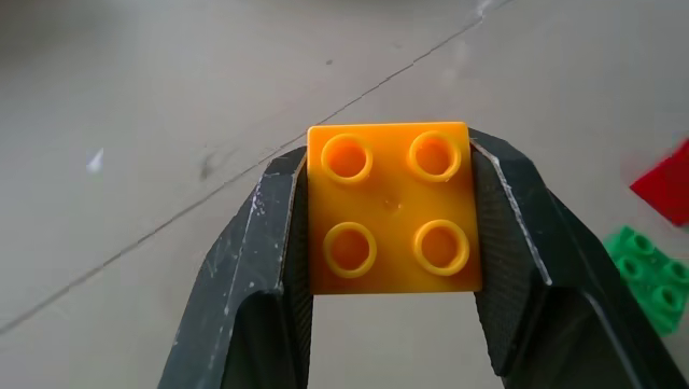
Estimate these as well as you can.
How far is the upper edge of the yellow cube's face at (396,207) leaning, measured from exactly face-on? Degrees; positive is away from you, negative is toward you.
8
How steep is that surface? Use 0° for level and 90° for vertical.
23°
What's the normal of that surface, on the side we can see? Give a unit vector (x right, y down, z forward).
x=-0.04, y=-0.17, z=-0.98
